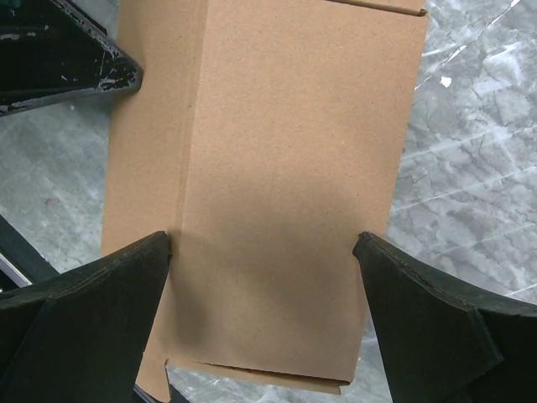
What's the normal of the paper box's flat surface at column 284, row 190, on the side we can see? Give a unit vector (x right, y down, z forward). [0.00, 0.15, -0.99]
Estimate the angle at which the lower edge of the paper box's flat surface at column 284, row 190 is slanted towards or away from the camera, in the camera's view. Away by 7 degrees.
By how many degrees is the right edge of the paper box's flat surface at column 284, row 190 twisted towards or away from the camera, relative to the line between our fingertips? Away by 2 degrees.
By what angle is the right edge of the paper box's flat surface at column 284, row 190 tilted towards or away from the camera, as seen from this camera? Away by 3 degrees.
